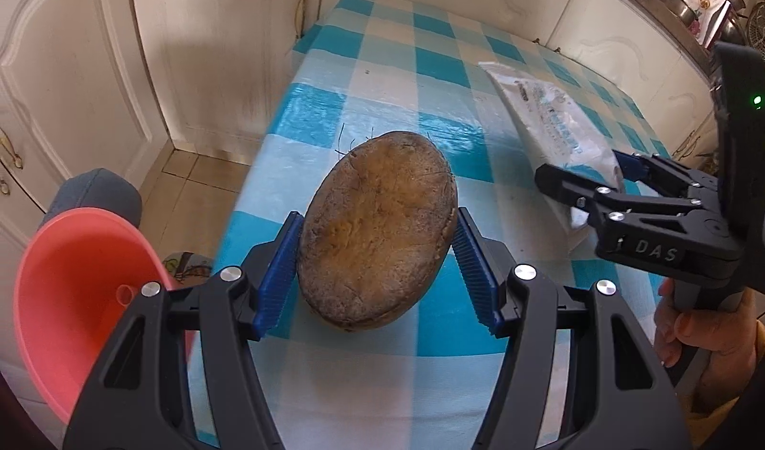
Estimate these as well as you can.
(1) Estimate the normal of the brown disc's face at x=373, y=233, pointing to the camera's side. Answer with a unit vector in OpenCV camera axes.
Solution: [-0.17, -0.45, -0.87]
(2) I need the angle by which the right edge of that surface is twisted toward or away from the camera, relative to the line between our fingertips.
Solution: 11 deg toward.
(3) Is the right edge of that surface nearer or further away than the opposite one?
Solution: Nearer.
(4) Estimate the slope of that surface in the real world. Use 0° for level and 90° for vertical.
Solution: 23 deg.
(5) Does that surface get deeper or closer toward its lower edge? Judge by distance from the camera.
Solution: Closer.
